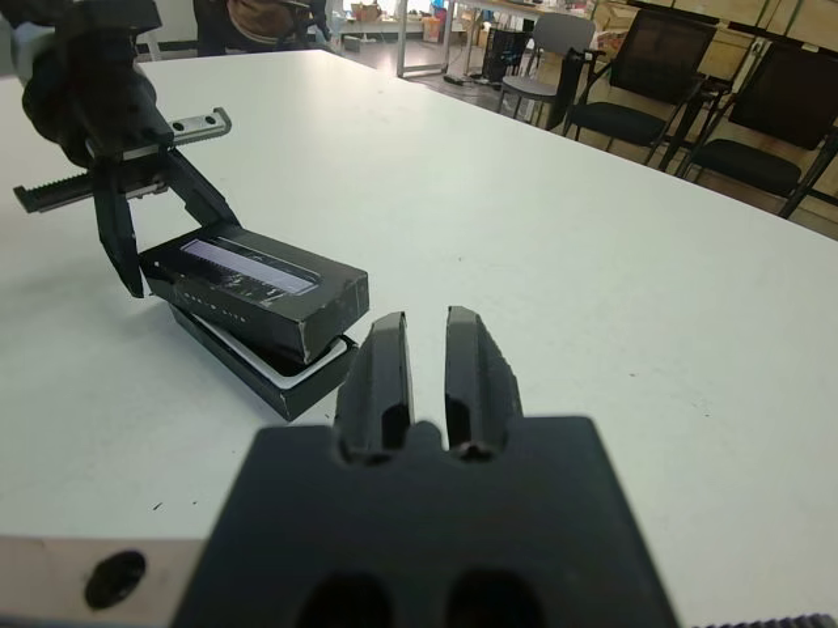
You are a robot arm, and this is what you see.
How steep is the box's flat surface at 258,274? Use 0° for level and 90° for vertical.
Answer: 7°
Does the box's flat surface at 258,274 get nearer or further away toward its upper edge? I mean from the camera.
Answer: further away
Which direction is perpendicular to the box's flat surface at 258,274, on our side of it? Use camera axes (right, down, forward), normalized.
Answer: x=-0.03, y=-0.75, z=-0.66
